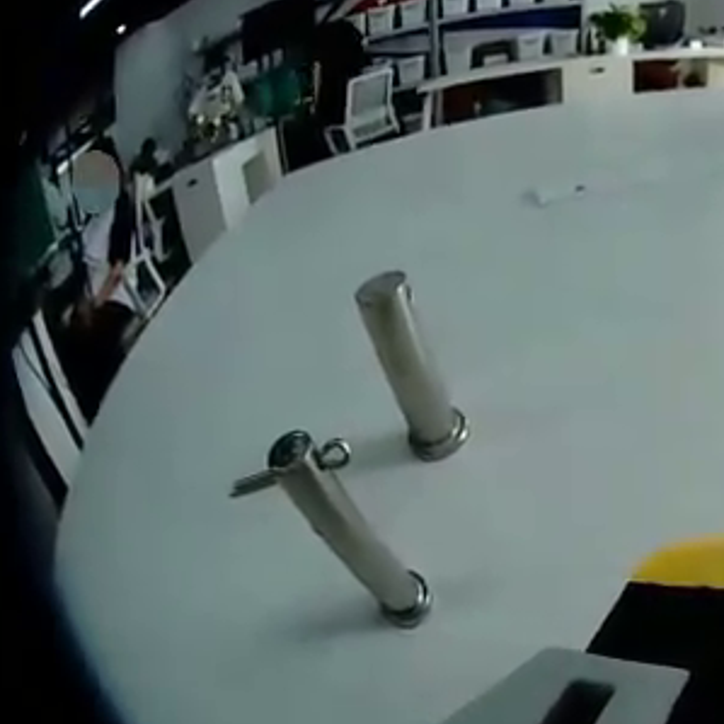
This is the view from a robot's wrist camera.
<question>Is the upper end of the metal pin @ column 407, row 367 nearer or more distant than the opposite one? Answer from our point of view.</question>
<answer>Nearer</answer>
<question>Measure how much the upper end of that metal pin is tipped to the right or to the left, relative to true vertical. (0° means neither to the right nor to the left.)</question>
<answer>0 deg</answer>
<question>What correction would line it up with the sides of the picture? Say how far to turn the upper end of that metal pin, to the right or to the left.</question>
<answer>Turn it 22 deg to the right</answer>
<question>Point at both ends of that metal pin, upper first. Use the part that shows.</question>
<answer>column 375, row 276 and column 448, row 455</answer>
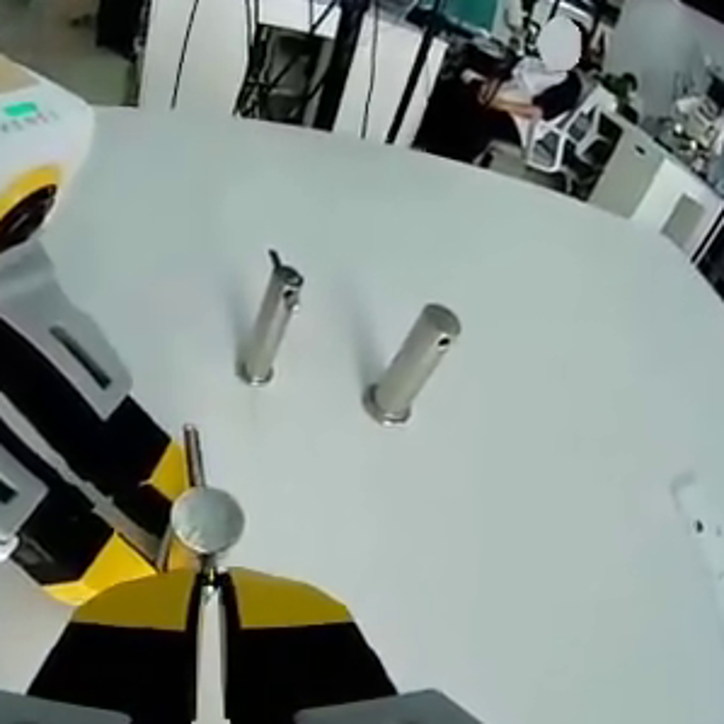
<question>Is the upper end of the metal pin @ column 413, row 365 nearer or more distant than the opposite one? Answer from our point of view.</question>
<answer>Nearer</answer>
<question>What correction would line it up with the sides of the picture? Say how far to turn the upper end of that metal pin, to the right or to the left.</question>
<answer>Turn it 33 deg to the left</answer>
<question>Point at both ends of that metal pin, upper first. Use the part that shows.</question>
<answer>column 447, row 310 and column 376, row 419</answer>
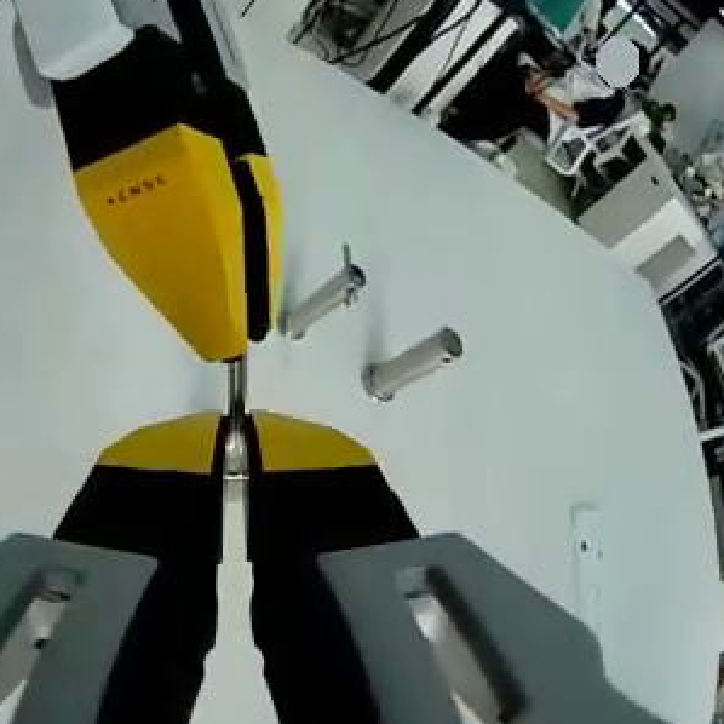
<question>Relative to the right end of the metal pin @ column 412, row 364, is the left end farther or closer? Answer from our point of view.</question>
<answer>Farther</answer>
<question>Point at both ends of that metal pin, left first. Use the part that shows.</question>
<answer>column 365, row 390 and column 459, row 336</answer>
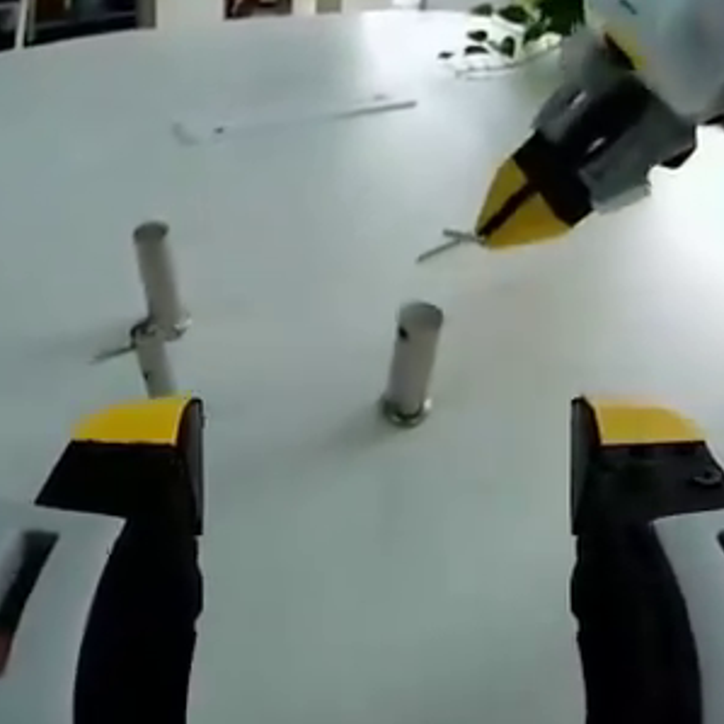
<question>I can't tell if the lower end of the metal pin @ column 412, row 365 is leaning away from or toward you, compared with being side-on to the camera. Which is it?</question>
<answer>Away from me</answer>
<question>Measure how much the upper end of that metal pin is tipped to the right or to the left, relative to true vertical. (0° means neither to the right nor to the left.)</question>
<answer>1 deg to the left</answer>
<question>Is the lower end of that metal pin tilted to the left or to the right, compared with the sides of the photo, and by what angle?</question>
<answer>10 deg to the left</answer>
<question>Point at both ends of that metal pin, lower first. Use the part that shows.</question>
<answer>column 401, row 427 and column 422, row 302</answer>
